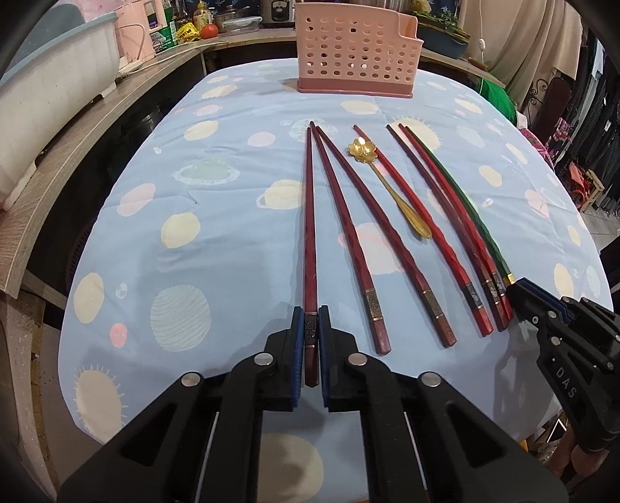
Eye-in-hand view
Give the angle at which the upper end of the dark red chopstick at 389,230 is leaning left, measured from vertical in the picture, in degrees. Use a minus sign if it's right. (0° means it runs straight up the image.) 31
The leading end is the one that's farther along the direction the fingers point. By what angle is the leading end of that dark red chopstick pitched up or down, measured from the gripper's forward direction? 44° up
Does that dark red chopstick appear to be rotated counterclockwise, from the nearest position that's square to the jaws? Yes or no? yes
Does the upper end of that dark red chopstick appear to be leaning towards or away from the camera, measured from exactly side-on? away from the camera
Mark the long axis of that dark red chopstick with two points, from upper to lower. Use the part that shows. 312,121 and 450,346
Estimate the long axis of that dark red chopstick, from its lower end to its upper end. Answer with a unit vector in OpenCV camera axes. x=-0.33, y=-0.81, z=0.48
